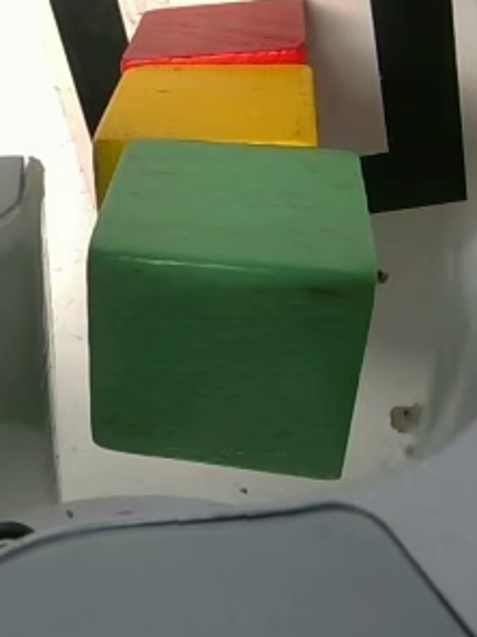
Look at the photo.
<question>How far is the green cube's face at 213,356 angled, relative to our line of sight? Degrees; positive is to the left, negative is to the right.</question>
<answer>6</answer>
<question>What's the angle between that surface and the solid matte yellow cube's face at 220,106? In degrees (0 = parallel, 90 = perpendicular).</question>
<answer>79 degrees.</answer>
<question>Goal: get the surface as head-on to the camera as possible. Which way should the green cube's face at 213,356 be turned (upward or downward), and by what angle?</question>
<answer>Turn it 30 degrees up.</answer>
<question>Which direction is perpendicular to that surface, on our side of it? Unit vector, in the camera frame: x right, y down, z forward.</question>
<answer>(-0.06, 0.45, -0.89)</answer>
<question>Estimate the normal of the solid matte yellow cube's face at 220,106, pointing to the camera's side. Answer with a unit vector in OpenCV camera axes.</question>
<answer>(0.01, -0.79, -0.62)</answer>
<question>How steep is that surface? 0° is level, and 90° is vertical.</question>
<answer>88 degrees.</answer>
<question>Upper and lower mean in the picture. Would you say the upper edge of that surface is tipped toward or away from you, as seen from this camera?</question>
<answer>Away.</answer>
